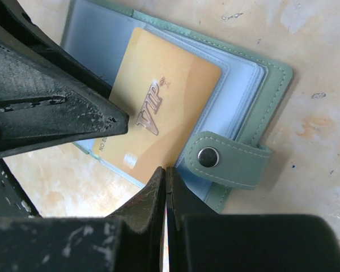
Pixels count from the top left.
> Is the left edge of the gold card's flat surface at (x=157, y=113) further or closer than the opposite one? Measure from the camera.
Further.
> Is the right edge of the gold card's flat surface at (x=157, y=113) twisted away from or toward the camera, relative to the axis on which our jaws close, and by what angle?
20° toward.
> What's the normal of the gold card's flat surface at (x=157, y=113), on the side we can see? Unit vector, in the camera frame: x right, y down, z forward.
x=-0.35, y=0.16, z=-0.92
